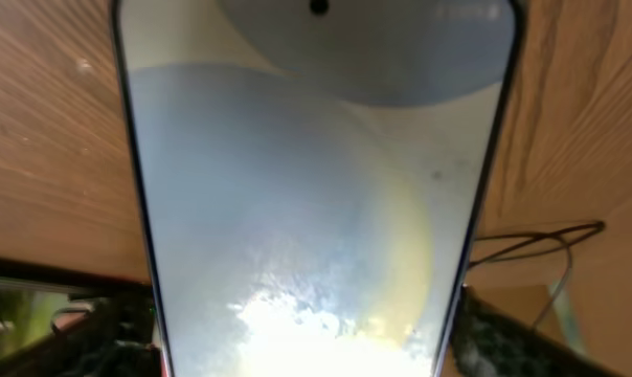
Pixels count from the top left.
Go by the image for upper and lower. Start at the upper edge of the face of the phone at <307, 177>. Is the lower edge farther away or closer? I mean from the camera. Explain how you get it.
Normal (right, down, forward): x=0.03, y=0.38, z=-0.92
Result: farther away
